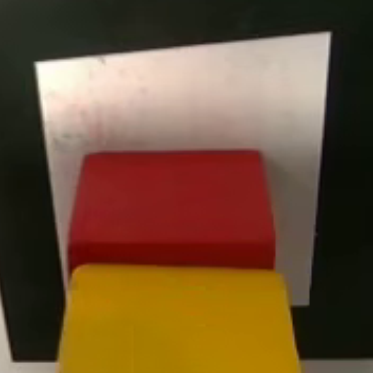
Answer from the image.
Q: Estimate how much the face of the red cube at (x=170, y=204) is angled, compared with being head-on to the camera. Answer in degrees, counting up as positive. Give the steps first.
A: Normal (right, down, forward): (0.01, -0.87, -0.49)
Result: 59
